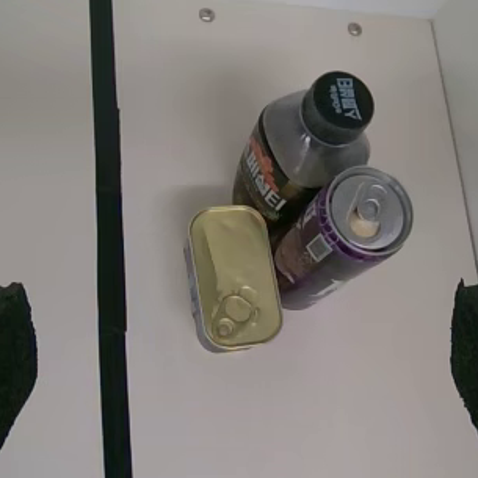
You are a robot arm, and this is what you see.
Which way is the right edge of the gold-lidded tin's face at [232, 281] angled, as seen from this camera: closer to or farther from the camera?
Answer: Farther
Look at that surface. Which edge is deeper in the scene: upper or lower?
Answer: Upper
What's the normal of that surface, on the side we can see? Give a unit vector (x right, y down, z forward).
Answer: (0.16, -0.28, -0.95)
